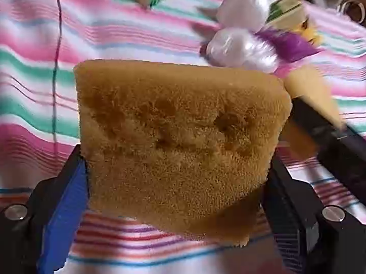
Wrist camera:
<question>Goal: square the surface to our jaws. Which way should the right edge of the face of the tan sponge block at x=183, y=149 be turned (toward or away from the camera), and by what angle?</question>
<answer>Turn it away from the camera by 9 degrees</answer>
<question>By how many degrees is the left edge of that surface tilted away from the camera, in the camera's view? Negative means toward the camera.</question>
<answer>7</answer>
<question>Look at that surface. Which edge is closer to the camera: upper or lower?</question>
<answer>The upper edge</answer>
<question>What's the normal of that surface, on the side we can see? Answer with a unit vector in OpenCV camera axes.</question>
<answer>x=-0.11, y=0.35, z=-0.93</answer>
